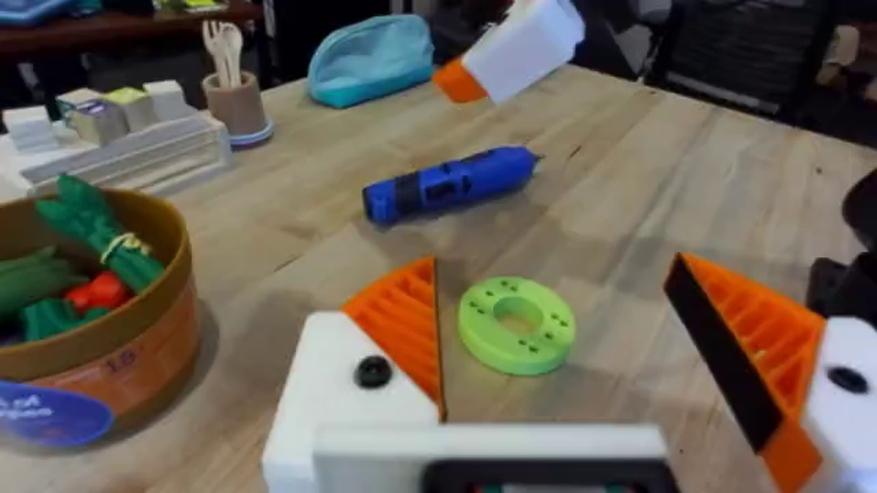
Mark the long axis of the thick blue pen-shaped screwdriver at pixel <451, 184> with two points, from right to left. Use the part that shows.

<540, 158> and <364, 209>

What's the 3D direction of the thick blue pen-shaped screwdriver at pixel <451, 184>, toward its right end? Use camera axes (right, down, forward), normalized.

(0.86, -0.30, 0.40)

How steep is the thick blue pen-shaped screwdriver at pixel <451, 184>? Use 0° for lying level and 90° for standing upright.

4 degrees.

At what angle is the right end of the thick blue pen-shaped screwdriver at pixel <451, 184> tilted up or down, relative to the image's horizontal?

Up by 16 degrees.

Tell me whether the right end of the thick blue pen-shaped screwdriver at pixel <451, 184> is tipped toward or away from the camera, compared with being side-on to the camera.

Away.

